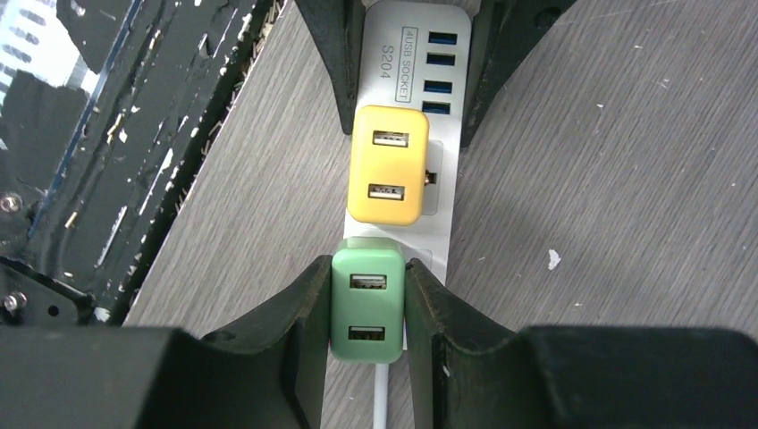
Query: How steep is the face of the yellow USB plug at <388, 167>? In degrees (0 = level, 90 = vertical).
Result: 3°
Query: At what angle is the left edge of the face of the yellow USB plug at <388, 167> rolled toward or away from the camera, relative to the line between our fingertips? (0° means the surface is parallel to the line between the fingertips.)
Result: 1° away from the camera
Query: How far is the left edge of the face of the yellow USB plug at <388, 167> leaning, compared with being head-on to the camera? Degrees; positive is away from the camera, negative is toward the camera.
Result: -1
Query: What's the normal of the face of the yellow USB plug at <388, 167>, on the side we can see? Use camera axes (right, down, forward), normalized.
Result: [0.00, 0.04, -1.00]
